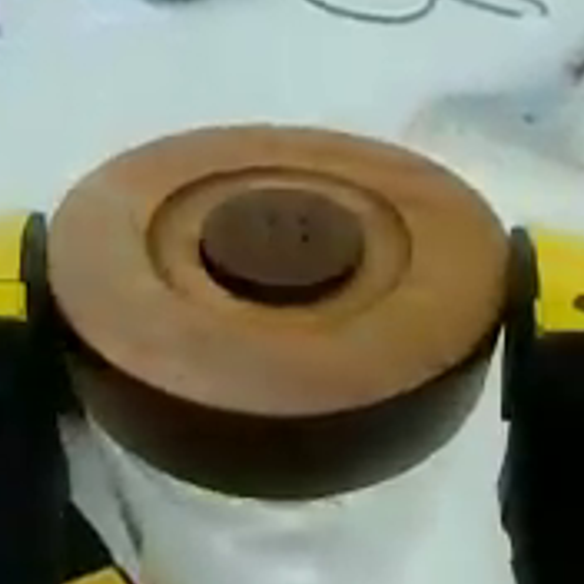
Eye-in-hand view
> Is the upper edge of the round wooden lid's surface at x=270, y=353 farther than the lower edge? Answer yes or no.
yes
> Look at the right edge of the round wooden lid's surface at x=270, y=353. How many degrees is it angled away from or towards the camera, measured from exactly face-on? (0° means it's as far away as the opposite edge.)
away by 1 degree
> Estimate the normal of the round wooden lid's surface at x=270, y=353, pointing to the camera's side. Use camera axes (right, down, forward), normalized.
x=0.03, y=-0.59, z=-0.81
